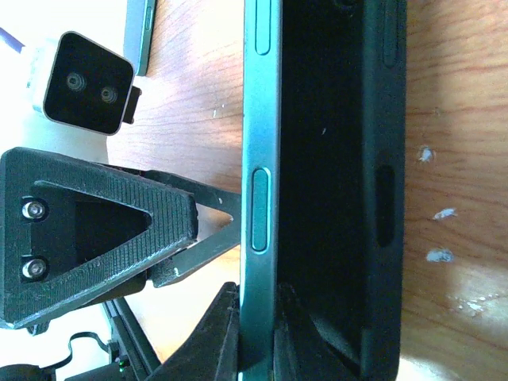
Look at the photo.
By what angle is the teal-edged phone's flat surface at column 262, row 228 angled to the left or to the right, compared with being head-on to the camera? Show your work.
Normal (right, down, forward): x=-0.18, y=0.02, z=-0.98
Result: 9 deg to the left.

